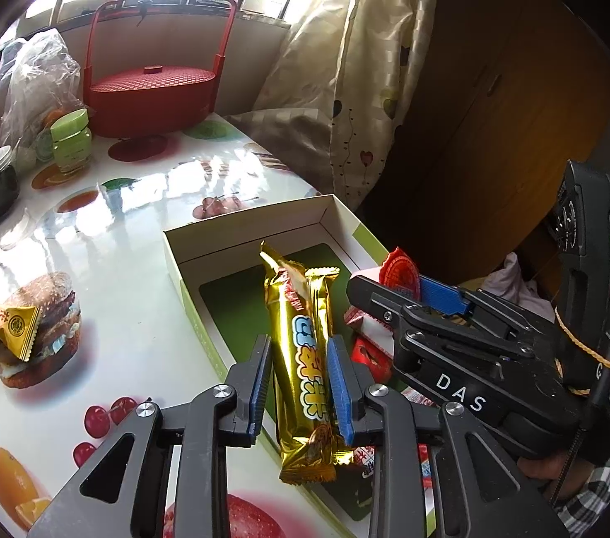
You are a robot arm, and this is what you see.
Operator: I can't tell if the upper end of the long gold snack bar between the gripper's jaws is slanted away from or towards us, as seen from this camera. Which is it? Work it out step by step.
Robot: Ends: upper column 280, row 240; lower column 312, row 483
Axis, lower to upper (right, down, forward): (-0.14, -0.77, 0.62)
Result: away
